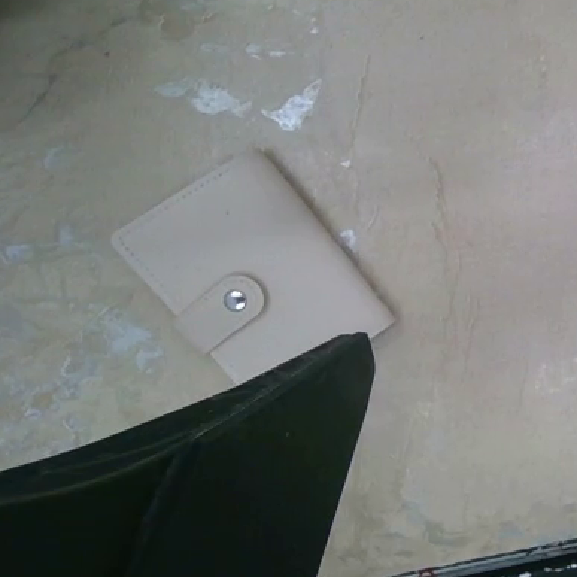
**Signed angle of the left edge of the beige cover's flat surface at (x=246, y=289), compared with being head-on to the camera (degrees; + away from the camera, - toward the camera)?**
3

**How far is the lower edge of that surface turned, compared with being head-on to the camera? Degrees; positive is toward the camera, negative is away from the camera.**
-4

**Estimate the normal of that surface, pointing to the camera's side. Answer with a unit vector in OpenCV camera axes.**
(0.00, 0.08, -1.00)

